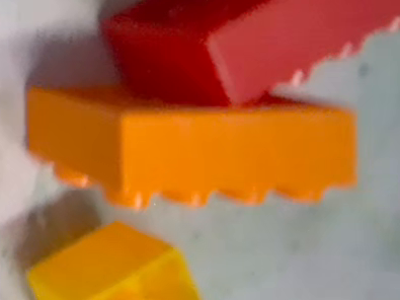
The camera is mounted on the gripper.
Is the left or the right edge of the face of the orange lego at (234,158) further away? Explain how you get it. Normal (right, down, forward): [0.70, 0.27, -0.66]
Result: Right.
